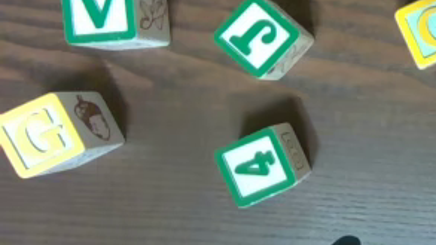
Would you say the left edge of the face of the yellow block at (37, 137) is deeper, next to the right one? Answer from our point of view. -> yep
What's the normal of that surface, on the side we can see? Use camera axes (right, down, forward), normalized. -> x=-0.38, y=0.07, z=-0.92
